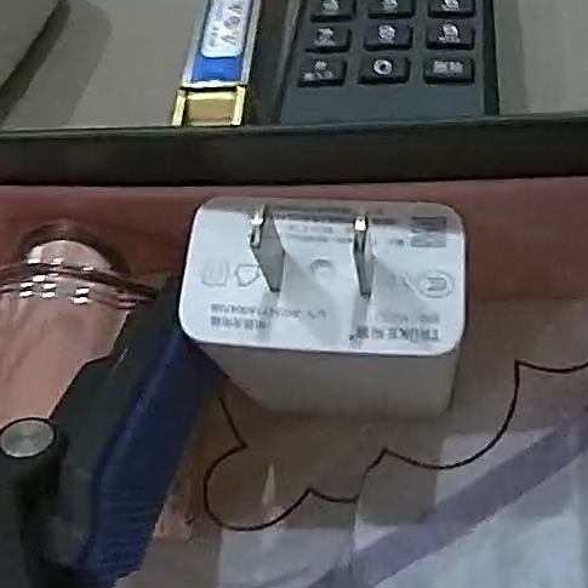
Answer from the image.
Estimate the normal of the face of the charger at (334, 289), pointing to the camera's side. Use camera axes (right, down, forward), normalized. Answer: (-0.17, -0.30, -0.94)
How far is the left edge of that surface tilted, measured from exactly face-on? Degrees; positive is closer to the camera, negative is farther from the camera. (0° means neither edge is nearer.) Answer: -7
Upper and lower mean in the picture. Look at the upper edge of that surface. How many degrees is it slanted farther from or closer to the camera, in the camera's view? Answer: farther from the camera by 18 degrees
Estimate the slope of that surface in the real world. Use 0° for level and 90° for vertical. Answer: 6 degrees
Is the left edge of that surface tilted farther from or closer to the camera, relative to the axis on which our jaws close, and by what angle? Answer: farther from the camera by 2 degrees
